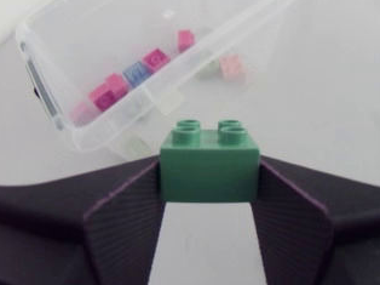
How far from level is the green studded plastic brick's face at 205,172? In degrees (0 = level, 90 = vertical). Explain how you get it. Normal (right, down, forward): x=-0.07, y=0.30, z=-0.95
Up: x=-0.12, y=-0.36, z=-0.93
Result: 39 deg
